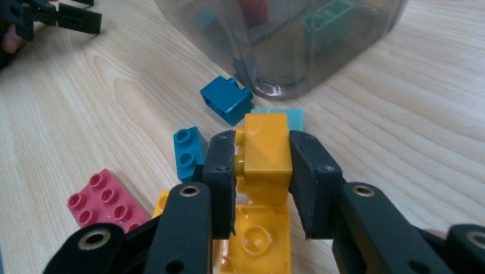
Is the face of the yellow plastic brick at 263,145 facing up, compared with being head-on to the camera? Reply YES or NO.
YES

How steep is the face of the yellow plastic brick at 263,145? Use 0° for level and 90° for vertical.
10 degrees.

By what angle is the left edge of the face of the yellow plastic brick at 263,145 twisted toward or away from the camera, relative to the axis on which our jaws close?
5 degrees away from the camera.

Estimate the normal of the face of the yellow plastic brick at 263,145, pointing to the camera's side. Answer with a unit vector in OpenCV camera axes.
(-0.07, -0.59, -0.81)

